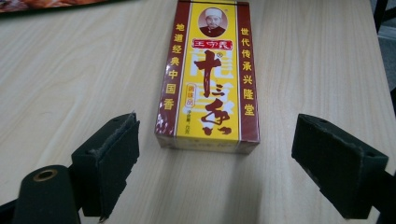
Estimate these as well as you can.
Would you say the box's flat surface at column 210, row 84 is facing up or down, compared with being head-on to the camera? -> up
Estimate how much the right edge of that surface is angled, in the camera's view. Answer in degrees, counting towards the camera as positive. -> -5
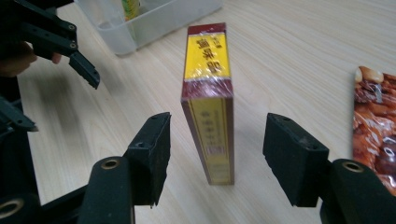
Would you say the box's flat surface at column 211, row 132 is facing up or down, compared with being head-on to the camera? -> down
